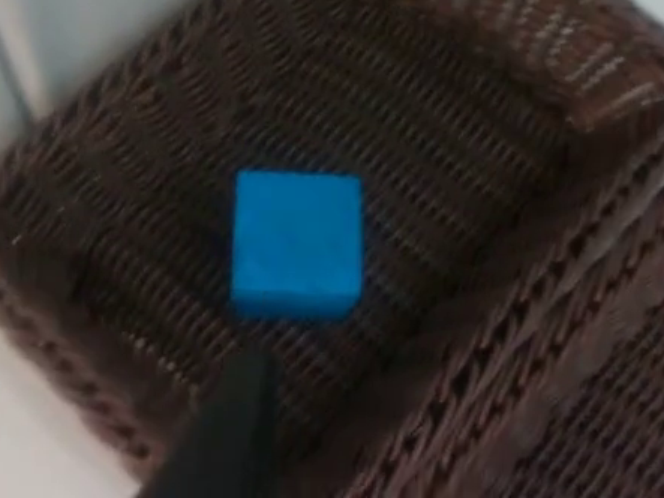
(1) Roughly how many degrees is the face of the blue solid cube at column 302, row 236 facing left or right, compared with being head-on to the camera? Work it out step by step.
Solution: Normal (right, down, forward): (0.12, -0.32, -0.94)
Result: Right by 6°.
